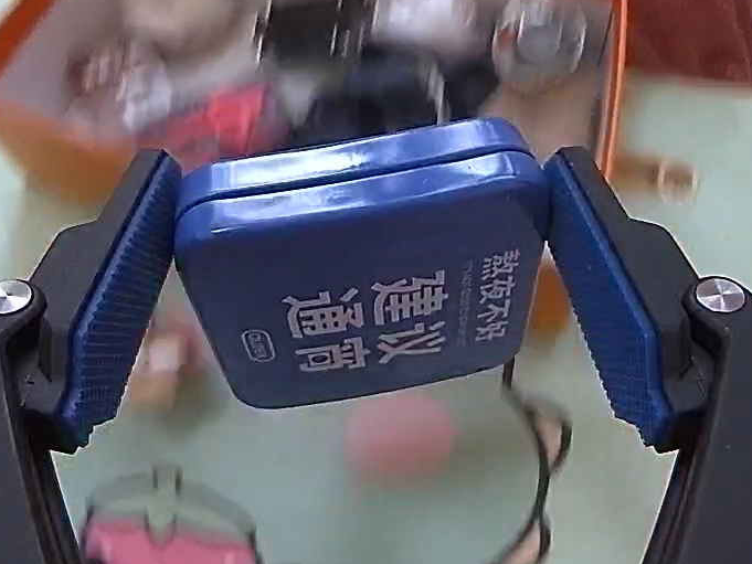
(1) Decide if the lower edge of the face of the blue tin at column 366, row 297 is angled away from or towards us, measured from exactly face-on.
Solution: away
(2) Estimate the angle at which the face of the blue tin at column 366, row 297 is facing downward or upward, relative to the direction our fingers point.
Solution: down by 11 deg
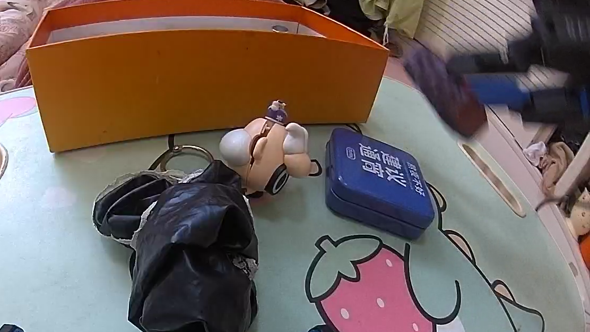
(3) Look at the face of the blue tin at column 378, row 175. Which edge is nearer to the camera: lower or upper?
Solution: lower
